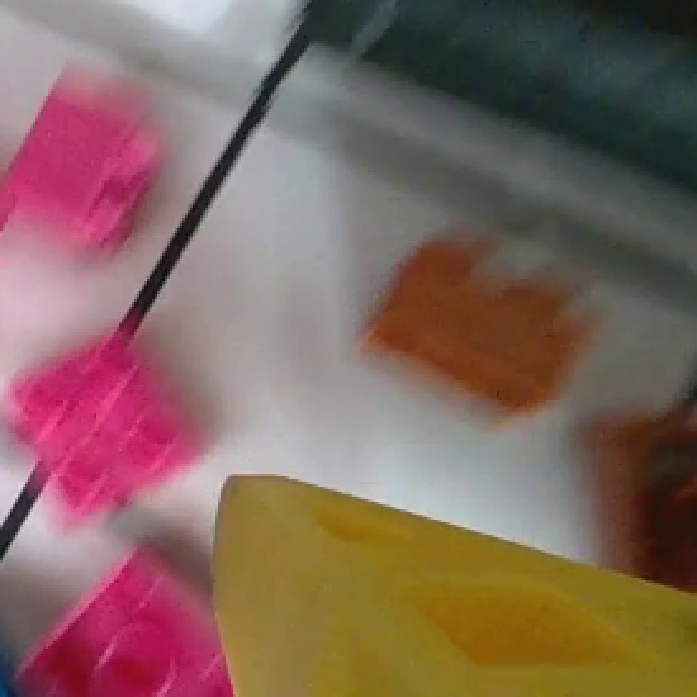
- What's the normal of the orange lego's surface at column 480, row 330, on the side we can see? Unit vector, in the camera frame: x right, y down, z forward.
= (0.09, -0.11, -0.99)
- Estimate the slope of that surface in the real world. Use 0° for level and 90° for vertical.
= 1°
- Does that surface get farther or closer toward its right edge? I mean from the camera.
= Farther
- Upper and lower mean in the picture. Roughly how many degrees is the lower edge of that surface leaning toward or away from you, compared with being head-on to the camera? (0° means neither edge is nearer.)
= 8° toward me
